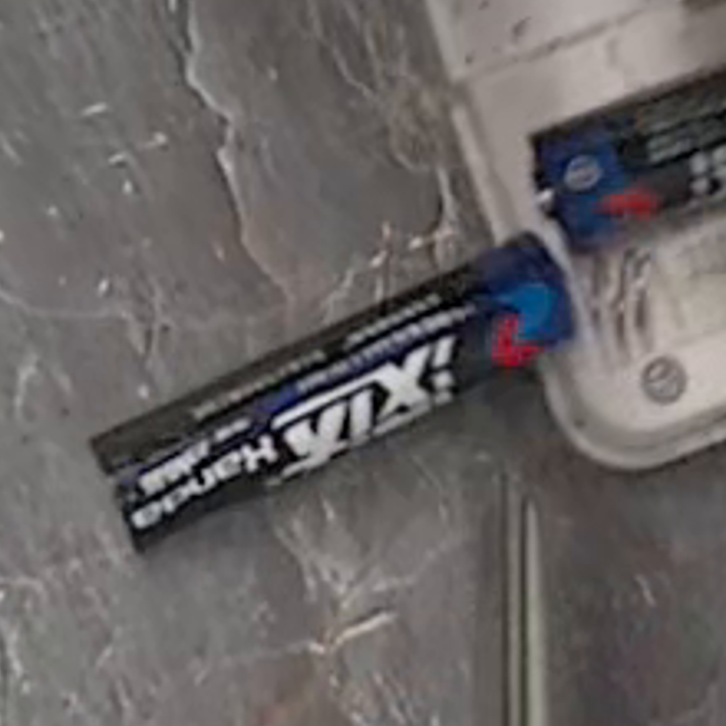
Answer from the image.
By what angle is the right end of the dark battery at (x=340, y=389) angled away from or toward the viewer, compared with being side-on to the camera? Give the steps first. Ends: right (x=566, y=284); left (x=110, y=496)
Axis, left to right (right, down, forward): x=0.90, y=-0.39, z=0.21
Result: Away by 12 deg.
